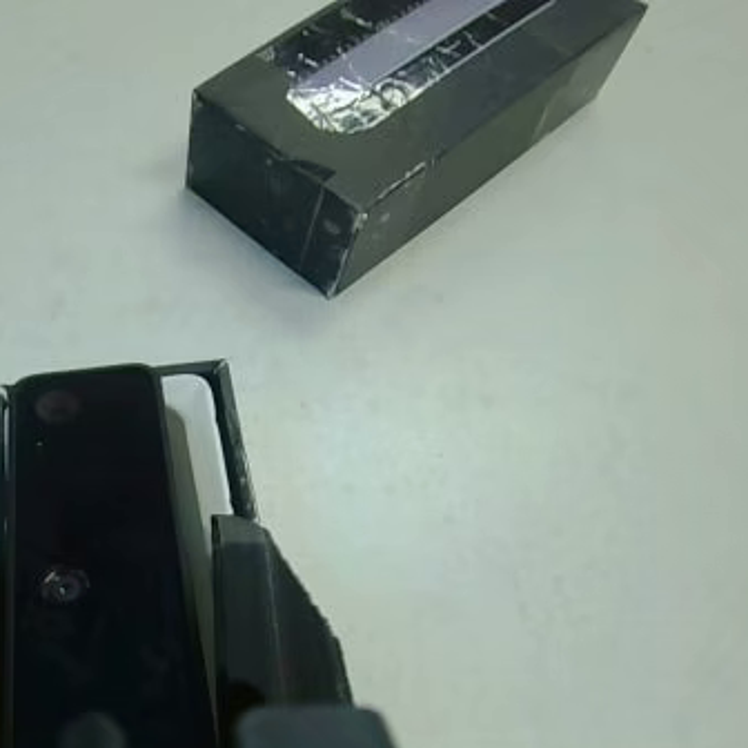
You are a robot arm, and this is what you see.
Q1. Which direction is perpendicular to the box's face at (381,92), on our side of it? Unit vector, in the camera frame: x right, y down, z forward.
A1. x=0.28, y=-0.57, z=-0.77

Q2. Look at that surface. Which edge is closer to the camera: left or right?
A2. the left edge

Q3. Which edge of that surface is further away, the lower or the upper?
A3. the upper edge

